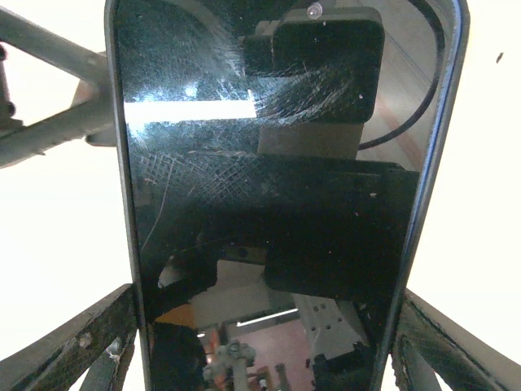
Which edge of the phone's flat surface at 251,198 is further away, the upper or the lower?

Lower.

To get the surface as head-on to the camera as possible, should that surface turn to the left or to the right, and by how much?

Turn it right by 6 deg.

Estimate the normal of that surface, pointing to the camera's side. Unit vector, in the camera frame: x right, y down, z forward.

(-0.08, 0.26, -0.96)

